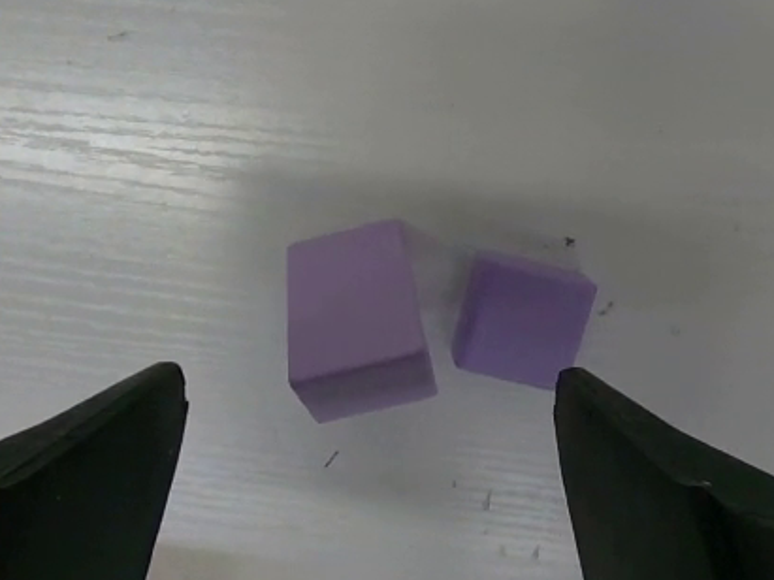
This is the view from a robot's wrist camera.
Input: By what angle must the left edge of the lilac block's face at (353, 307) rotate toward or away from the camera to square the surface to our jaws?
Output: Turn it toward the camera by 11 degrees.
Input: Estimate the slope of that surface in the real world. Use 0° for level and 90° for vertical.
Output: 63 degrees.
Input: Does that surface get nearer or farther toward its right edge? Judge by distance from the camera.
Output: Nearer.
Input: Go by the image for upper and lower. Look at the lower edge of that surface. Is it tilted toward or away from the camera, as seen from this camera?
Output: Toward the camera.
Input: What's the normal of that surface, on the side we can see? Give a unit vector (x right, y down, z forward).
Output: x=-0.20, y=-0.74, z=-0.64
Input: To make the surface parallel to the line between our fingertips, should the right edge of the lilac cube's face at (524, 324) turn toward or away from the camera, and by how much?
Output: Turn it toward the camera by 1 degree.
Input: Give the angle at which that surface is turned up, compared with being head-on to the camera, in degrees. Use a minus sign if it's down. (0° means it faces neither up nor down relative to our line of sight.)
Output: -15
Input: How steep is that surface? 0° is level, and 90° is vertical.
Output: 2 degrees.
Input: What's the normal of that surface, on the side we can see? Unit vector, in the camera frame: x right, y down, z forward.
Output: x=0.00, y=0.20, z=-0.98
